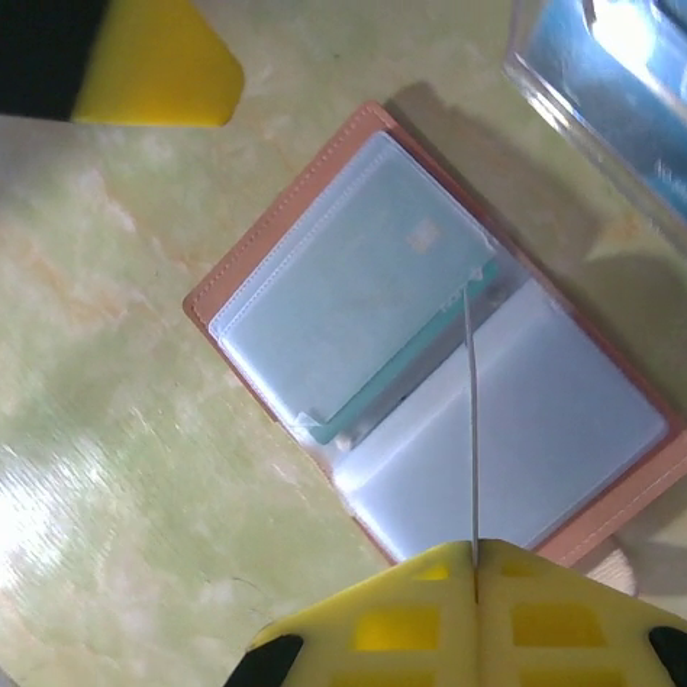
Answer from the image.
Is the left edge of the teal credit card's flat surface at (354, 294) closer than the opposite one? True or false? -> False.
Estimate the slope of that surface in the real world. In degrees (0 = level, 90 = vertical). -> 2 degrees.
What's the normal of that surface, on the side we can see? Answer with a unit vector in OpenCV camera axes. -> (-0.46, 0.00, -0.89)
